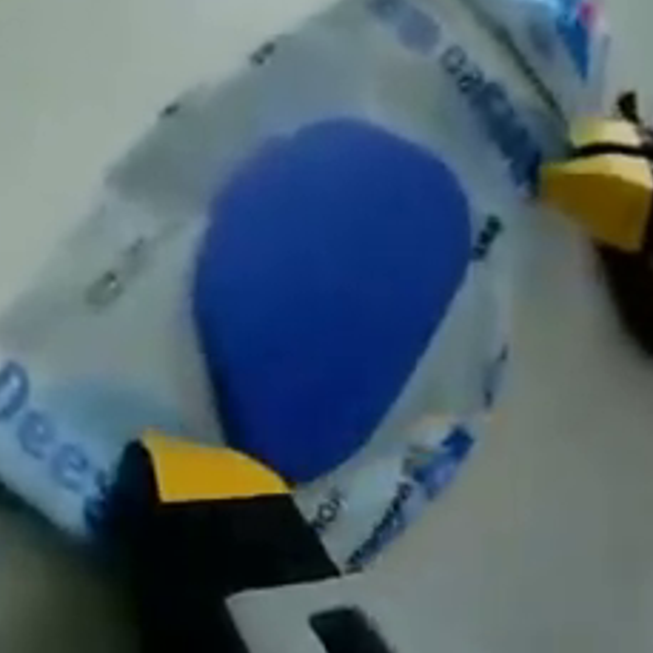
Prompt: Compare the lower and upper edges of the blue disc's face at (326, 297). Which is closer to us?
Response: Lower.

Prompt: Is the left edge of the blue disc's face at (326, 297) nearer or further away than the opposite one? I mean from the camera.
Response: Nearer.

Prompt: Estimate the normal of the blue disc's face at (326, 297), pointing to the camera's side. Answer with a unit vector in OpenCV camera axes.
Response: (0.58, -0.14, -0.81)

